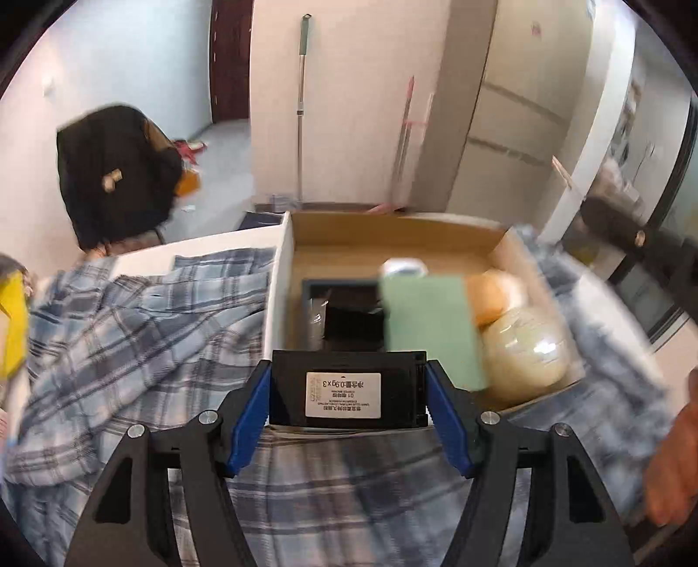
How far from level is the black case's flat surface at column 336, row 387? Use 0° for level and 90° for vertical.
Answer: 17°
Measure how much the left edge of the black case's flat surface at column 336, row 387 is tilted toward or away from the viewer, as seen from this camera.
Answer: 5° away from the viewer
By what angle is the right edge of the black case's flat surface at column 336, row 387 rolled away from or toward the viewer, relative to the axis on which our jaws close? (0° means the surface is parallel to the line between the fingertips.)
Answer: 3° toward the viewer
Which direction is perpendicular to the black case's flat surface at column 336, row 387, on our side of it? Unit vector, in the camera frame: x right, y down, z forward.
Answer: [-0.03, -0.44, -0.90]
